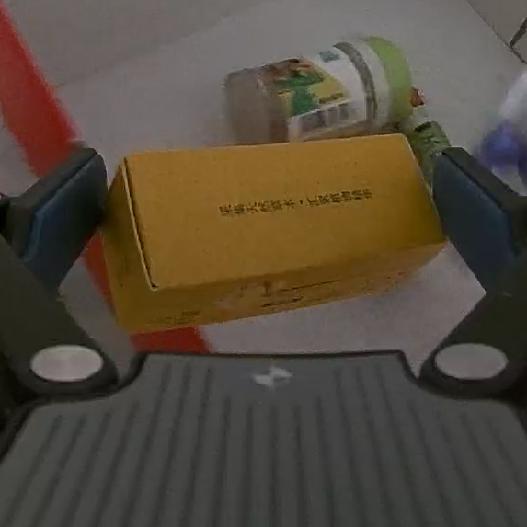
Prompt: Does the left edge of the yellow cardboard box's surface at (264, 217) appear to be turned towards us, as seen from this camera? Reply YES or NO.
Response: YES

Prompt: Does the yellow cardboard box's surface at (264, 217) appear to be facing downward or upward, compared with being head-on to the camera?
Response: up

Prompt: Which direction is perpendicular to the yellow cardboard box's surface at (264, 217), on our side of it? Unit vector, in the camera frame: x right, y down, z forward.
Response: [0.22, -0.31, -0.92]

